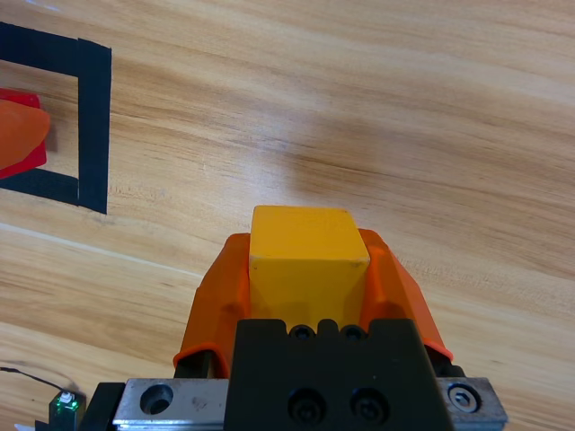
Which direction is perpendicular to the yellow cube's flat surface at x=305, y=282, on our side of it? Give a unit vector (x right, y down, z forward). x=0.02, y=0.45, z=-0.89
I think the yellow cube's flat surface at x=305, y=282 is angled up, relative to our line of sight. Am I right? No.
